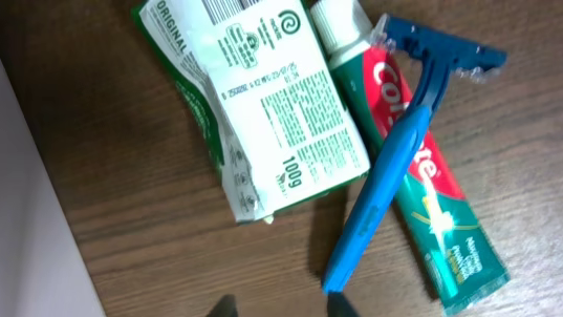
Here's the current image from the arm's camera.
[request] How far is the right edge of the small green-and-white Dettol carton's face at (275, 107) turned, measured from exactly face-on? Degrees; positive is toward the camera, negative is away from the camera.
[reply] 0
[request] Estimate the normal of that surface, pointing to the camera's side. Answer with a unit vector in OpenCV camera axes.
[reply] (0.02, 0.16, -0.99)
